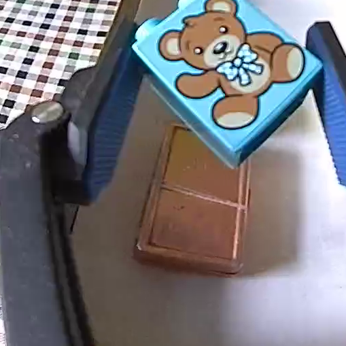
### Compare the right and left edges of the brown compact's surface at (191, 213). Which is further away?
Right

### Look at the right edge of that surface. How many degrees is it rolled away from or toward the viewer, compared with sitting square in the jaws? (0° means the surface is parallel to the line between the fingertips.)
Away by 11°

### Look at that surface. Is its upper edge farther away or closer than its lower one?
Farther away

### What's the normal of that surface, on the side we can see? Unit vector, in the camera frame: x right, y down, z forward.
[0.12, -0.48, -0.87]

